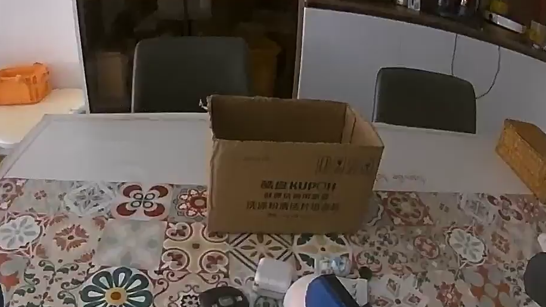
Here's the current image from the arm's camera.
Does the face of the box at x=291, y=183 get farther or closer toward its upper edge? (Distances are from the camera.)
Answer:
closer
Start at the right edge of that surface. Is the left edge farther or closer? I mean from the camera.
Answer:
closer
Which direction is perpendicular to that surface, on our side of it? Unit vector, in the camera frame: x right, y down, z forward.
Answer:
[0.12, 0.49, -0.86]
